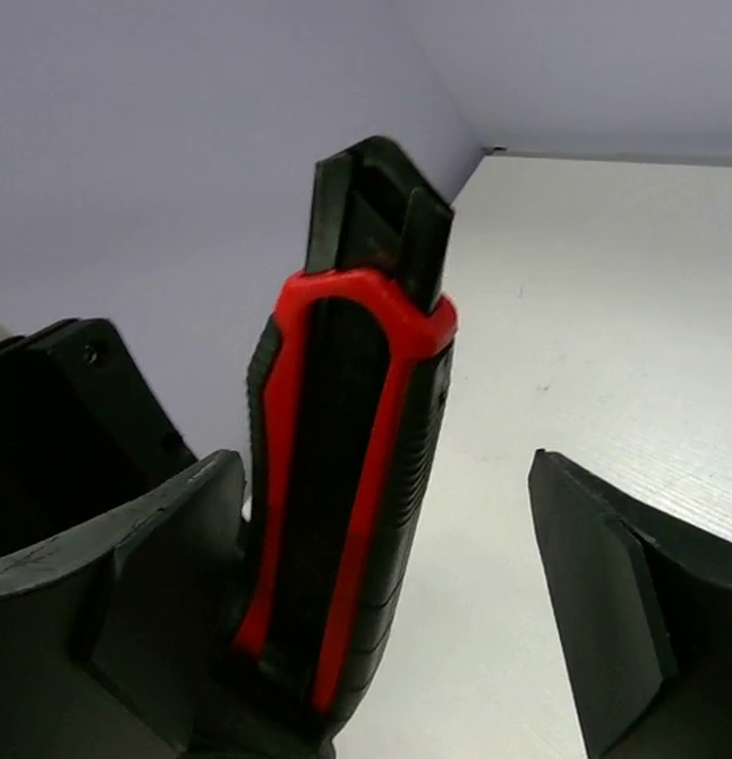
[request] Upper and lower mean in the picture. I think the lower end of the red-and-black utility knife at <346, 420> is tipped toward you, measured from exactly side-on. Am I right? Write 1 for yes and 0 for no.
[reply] 0
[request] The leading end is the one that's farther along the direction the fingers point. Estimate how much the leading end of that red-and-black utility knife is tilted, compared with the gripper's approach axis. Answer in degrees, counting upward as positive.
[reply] 61
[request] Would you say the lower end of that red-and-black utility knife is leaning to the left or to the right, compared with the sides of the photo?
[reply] to the left
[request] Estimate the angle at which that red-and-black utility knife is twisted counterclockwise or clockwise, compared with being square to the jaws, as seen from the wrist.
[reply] 12 degrees clockwise
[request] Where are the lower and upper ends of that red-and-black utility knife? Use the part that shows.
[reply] <297, 721> and <391, 139>
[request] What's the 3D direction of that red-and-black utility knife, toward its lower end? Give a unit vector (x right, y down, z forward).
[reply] x=-0.16, y=0.92, z=0.35
